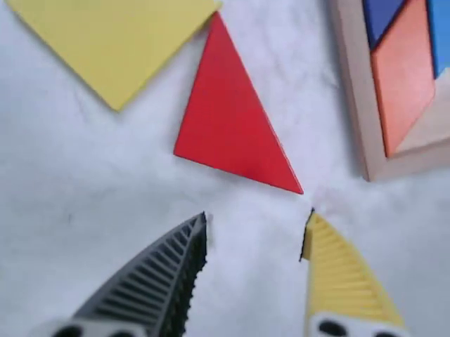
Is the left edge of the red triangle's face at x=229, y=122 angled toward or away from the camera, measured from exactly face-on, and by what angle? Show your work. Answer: Normal (right, down, forward): [-0.03, 0.21, -0.98]
Result: Away by 1 degree
